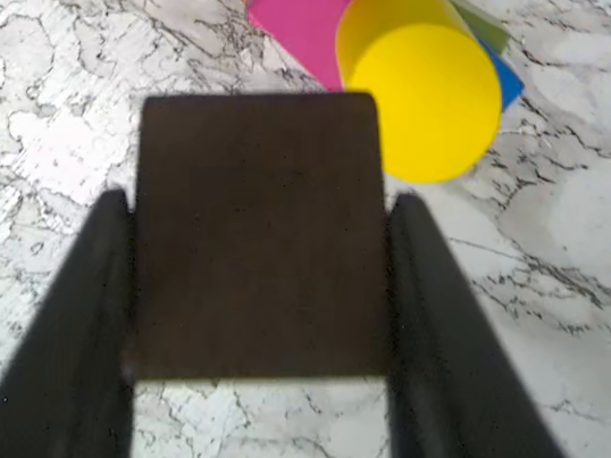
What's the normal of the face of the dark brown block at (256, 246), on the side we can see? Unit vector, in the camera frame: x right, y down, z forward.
(0.02, -0.10, -0.99)

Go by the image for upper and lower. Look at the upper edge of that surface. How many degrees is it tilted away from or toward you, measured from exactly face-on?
5 degrees away

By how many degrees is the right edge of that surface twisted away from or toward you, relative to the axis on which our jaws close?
2 degrees toward

